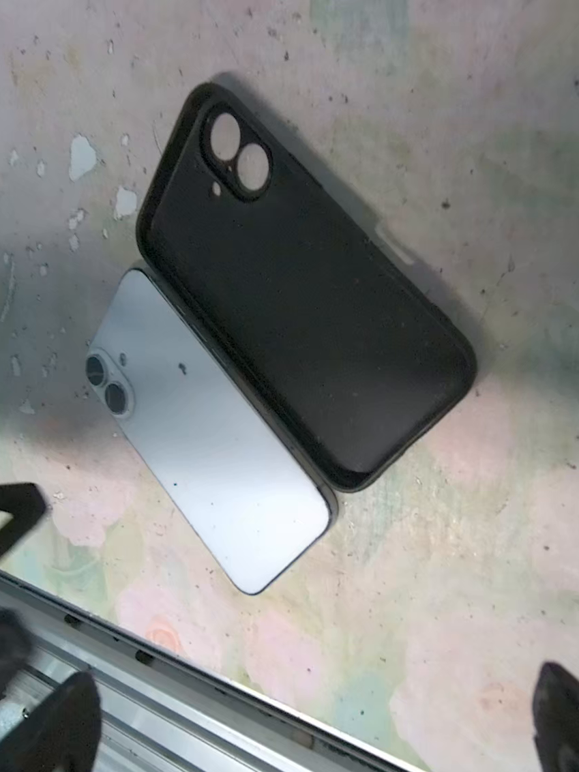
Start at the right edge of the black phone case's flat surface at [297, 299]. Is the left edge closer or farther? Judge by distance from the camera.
Farther.
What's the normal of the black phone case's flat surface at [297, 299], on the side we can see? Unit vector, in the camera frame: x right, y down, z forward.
x=-0.51, y=0.13, z=-0.85
